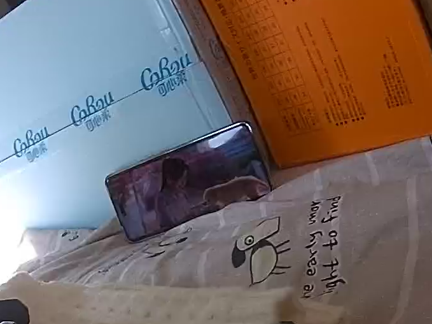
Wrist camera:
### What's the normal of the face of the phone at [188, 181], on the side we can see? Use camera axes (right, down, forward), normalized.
[-0.26, 0.08, -0.96]

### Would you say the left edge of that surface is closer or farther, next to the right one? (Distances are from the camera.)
Farther.

